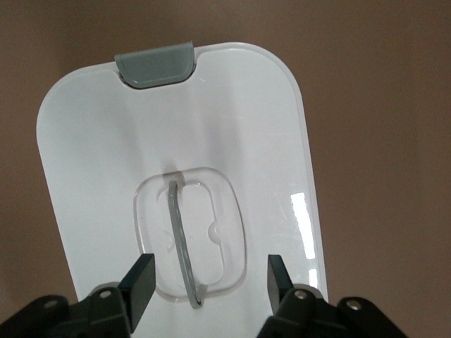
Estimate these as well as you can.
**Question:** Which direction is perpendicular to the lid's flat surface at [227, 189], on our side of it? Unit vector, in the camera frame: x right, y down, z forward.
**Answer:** x=0.03, y=0.14, z=-0.99

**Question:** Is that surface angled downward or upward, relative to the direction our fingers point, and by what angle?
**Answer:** 4 degrees down.

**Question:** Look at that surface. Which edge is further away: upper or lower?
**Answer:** Lower.

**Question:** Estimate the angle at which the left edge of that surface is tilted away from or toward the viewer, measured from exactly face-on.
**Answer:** 2 degrees toward.

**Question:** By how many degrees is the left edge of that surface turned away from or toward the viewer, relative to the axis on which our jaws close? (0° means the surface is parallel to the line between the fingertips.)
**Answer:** 2 degrees toward.

